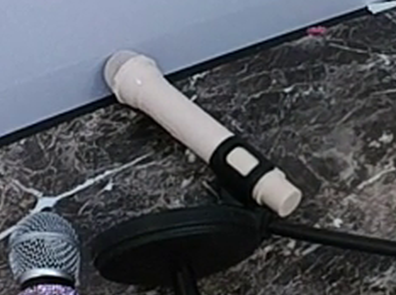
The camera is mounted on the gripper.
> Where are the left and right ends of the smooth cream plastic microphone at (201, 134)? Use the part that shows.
(110, 57) and (294, 209)
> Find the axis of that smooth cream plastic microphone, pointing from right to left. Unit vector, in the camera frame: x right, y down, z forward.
(-0.62, -0.52, 0.58)
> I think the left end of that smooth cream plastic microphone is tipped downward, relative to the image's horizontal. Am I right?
No
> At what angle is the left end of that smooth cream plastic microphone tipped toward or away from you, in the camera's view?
Away by 38°
